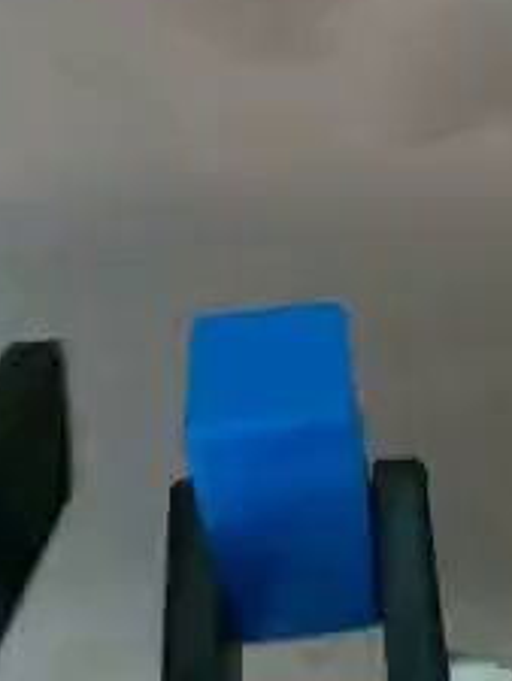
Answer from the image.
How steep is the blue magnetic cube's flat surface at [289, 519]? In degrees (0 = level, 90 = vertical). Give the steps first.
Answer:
Normal (right, down, forward): [0.06, 0.56, -0.83]
Up: [-0.02, 0.68, -0.73]
Result: 10°.
